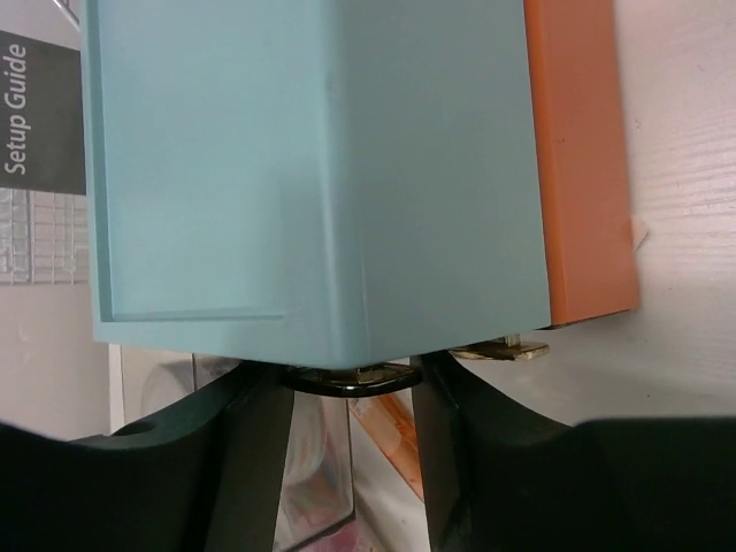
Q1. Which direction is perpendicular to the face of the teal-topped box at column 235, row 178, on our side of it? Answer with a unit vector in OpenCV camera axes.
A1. [-0.74, 0.01, -0.67]

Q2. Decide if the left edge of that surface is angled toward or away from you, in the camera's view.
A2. Away.

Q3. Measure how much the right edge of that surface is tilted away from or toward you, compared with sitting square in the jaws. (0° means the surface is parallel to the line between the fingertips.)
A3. 47 deg toward.

